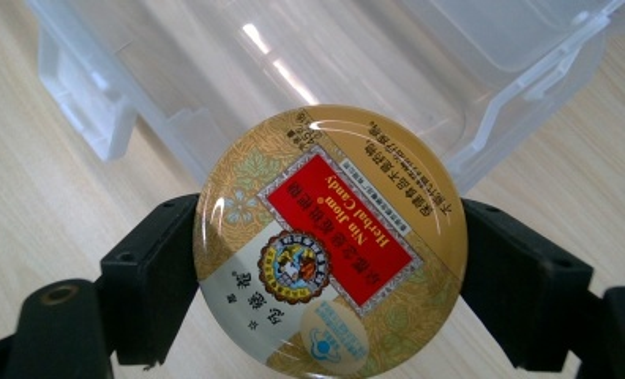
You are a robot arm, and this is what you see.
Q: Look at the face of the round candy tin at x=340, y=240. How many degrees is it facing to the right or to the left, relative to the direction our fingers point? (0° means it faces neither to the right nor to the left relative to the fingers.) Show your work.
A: Normal (right, down, forward): x=0.04, y=-0.04, z=-1.00
Fingers: x=-0.07, y=-0.31, z=0.95
Result: 2° to the left
